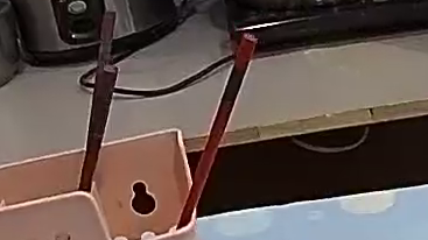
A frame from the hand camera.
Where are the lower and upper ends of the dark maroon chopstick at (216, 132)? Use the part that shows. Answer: (181, 230) and (251, 33)
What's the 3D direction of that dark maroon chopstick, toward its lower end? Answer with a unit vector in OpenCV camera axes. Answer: x=-0.30, y=0.86, z=0.41
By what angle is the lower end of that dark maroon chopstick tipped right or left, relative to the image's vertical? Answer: left by 20°
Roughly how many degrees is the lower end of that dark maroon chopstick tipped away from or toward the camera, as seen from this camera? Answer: away by 26°
